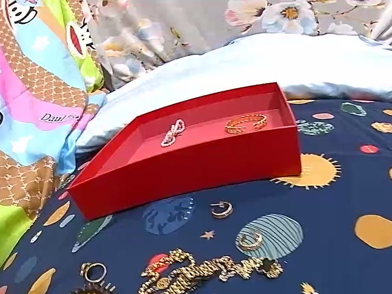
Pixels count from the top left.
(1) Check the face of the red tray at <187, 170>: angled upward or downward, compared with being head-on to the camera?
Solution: downward
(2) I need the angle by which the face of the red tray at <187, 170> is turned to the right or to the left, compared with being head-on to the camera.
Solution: 10° to the left
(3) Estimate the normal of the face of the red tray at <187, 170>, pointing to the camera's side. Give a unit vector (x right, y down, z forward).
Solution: x=-0.14, y=0.43, z=-0.89
